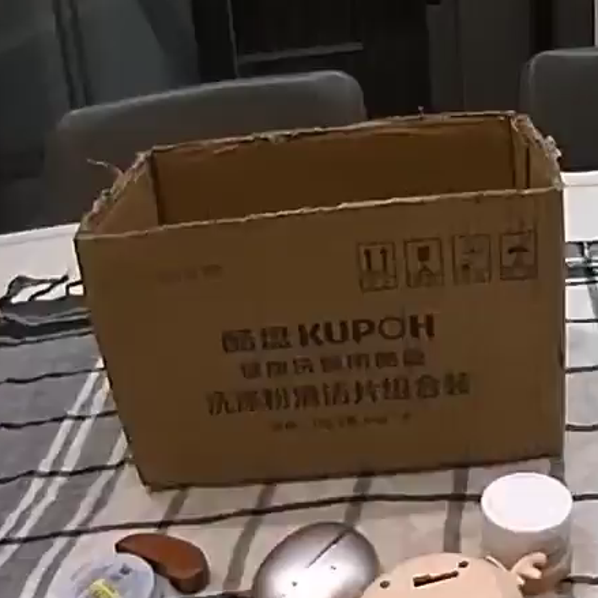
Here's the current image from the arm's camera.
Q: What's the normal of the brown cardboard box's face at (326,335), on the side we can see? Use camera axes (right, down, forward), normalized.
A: (-0.12, 0.47, -0.88)
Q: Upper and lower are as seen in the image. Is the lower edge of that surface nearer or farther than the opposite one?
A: Farther.
